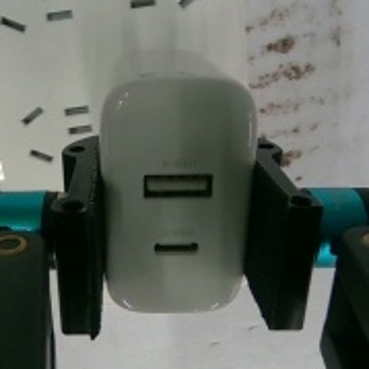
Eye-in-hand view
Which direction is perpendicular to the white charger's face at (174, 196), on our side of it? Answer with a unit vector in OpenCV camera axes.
[0.12, 0.30, -0.94]
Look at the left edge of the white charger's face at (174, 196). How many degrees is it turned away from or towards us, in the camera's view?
towards us by 6°
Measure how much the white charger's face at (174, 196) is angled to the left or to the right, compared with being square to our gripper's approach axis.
to the left by 1°
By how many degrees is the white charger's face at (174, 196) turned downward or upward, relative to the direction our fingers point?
upward by 2°
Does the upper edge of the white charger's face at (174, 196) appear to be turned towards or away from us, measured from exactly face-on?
towards us
